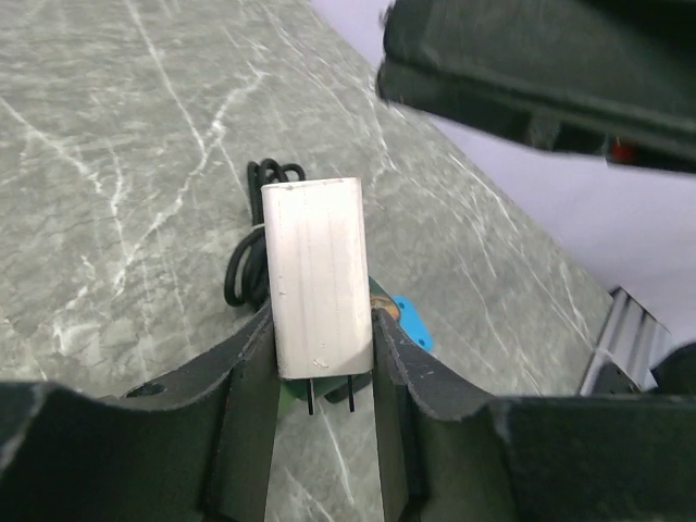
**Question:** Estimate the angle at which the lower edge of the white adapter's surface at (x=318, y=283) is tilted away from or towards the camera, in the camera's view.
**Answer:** away by 5°

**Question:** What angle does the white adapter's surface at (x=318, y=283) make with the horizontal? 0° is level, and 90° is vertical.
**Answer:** 49°

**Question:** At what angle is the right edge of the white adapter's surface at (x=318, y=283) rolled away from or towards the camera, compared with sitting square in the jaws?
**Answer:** 0°

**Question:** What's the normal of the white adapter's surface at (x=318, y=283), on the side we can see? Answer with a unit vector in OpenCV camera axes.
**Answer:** [0.00, 0.03, -1.00]

